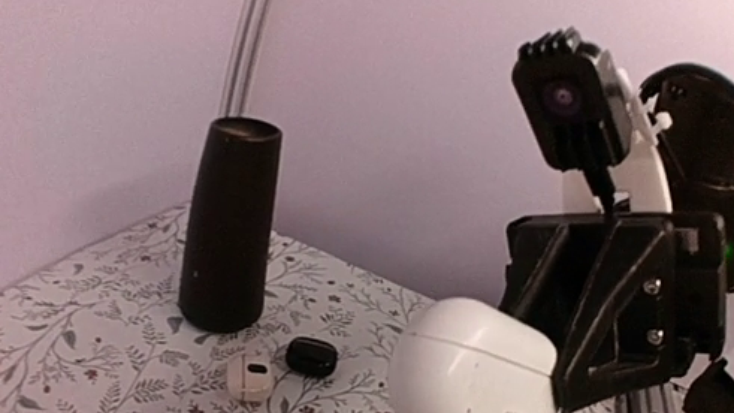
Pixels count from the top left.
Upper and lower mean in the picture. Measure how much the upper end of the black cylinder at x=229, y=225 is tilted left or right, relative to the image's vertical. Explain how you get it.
Ends: upper x=247, y=118; lower x=218, y=332
Result: Right by 8 degrees.
